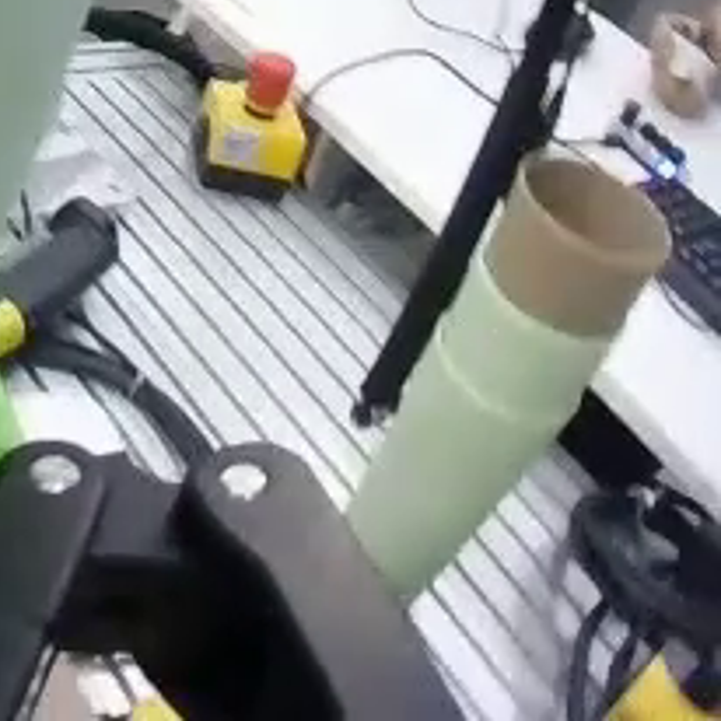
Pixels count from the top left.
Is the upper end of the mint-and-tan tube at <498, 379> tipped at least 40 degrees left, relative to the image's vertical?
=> No
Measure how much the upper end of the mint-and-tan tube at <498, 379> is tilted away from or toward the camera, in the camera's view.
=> Toward by 30 degrees
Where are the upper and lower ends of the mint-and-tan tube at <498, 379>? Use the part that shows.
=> <608, 175> and <371, 574>
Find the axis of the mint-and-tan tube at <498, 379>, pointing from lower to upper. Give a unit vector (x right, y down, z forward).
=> x=0.41, y=-0.75, z=-0.52
